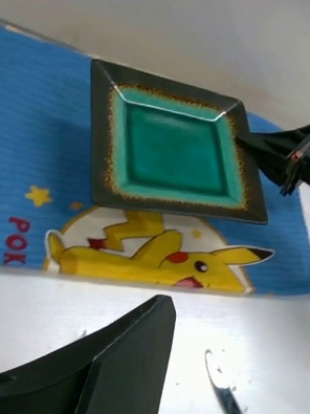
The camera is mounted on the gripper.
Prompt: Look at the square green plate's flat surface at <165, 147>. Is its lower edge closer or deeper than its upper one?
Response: Closer.

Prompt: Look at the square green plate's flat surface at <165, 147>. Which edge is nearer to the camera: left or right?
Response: The left edge.

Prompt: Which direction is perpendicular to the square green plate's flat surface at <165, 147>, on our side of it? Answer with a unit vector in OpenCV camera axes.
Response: [0.29, -0.50, -0.82]

